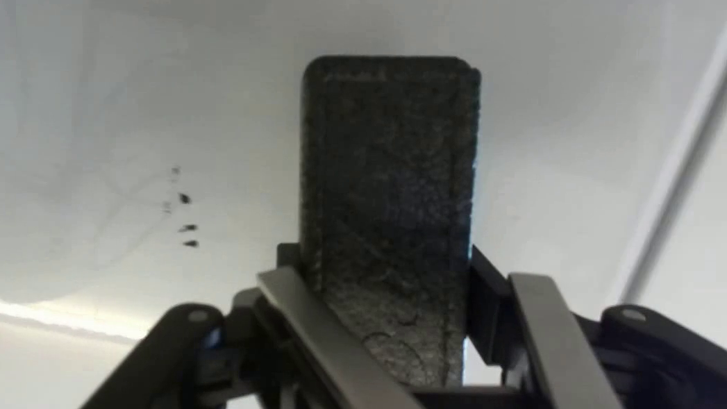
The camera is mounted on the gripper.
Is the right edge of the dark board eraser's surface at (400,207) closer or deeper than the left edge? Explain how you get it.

Normal (right, down, forward): x=0.15, y=0.17, z=-0.97
Result: Deeper

